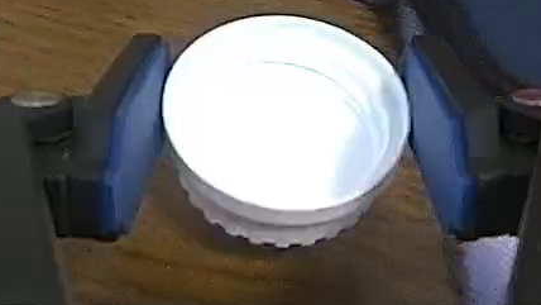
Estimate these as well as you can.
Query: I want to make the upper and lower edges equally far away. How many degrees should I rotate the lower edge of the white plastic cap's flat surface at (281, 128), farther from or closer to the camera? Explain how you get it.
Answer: Normal (right, down, forward): x=0.12, y=-0.51, z=-0.85
Result: Turn it farther from the camera by 32°
